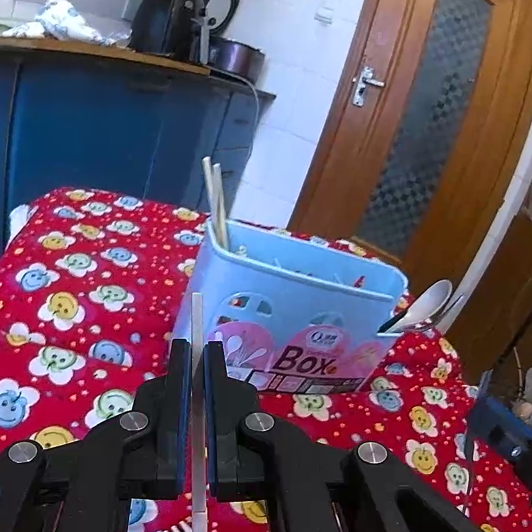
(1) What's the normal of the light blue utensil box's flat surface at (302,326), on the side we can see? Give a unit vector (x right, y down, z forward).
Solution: (0.23, 0.48, -0.84)
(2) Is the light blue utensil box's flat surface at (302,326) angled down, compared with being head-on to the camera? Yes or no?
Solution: yes
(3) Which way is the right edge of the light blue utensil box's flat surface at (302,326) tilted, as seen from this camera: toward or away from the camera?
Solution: away
